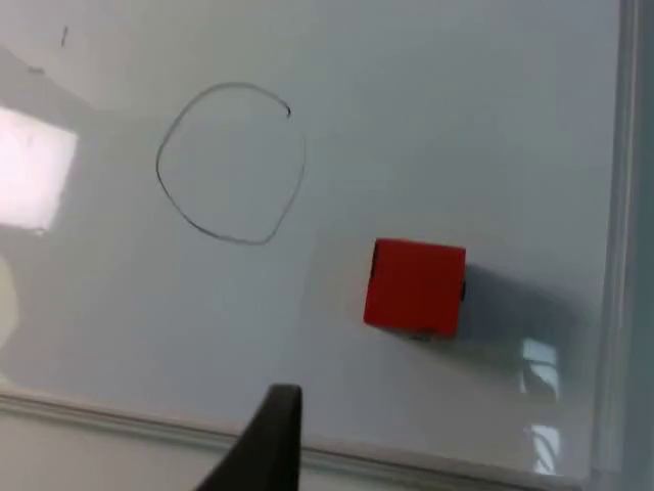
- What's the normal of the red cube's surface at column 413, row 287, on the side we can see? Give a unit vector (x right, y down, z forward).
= [-0.20, -0.20, -0.96]
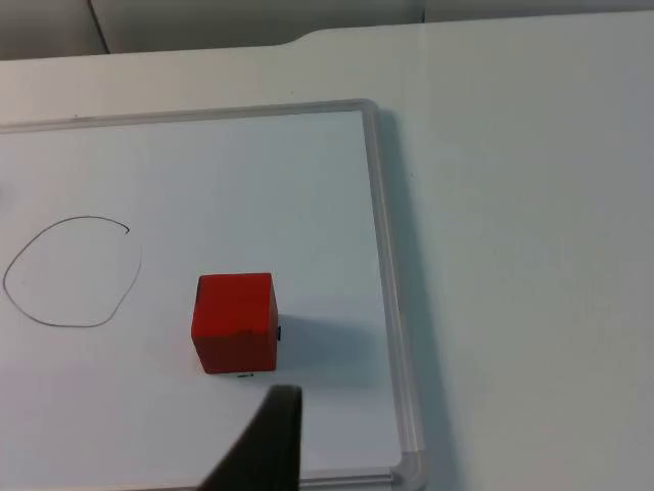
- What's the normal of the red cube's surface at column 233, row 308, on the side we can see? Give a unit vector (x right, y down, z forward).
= [-0.05, -0.65, -0.76]
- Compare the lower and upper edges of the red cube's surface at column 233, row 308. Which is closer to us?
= Lower.
